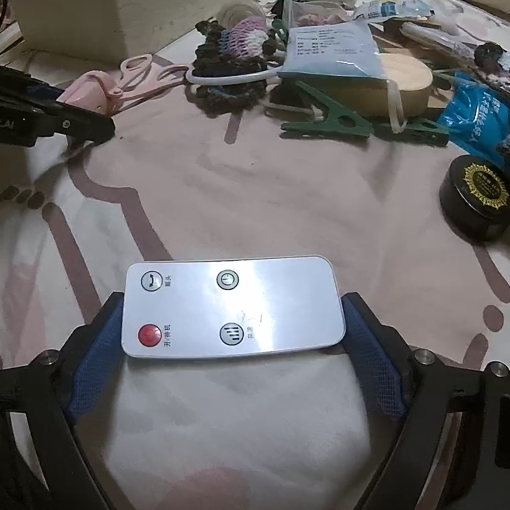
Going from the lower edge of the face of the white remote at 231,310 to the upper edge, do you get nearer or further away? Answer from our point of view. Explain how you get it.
Normal (right, down, forward): x=0.08, y=-0.45, z=-0.89
Result: further away
